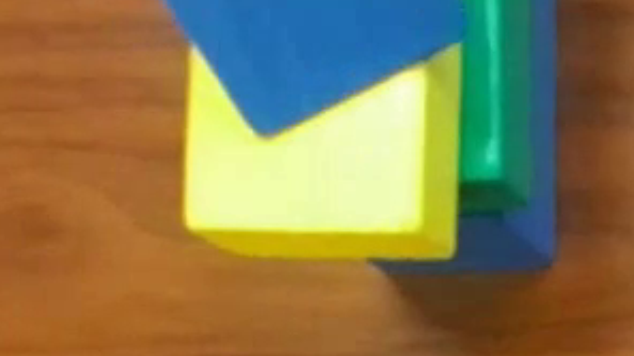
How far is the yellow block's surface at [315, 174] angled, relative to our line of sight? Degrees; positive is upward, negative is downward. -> 6
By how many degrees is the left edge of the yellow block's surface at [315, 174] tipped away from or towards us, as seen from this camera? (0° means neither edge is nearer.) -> 22 degrees away from us
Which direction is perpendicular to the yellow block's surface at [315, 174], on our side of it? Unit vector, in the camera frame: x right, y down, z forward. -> x=-0.37, y=-0.10, z=-0.92
